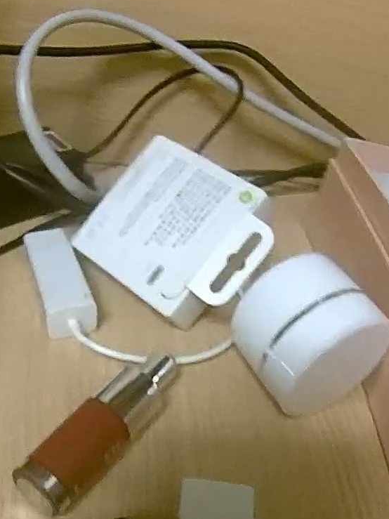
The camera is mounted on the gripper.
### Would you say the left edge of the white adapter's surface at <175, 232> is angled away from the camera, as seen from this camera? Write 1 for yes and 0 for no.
1

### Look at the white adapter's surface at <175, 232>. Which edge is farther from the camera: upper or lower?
the upper edge

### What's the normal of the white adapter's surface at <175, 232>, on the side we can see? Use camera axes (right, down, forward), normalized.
x=-0.37, y=-0.33, z=-0.87

